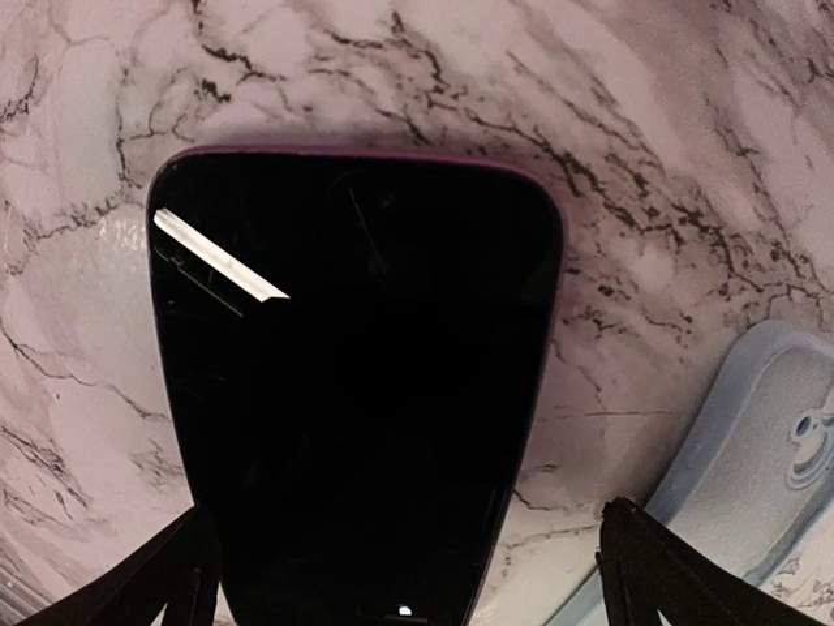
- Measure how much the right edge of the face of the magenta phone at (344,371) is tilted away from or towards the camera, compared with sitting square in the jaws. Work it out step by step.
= Normal (right, down, forward): [0.00, 0.37, -0.93]
Line between the fingertips: [1.00, -0.01, 0.02]
Result: towards the camera by 2 degrees
